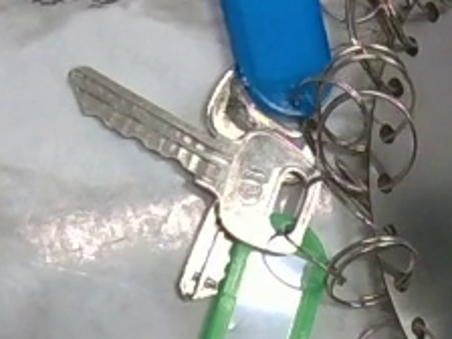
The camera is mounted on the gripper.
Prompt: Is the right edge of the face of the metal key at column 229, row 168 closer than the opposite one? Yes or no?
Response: No.

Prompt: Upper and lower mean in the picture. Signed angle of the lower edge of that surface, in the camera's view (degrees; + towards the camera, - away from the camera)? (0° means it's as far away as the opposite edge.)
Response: 17

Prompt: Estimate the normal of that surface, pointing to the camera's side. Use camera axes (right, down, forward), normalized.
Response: (0.38, -0.28, -0.88)

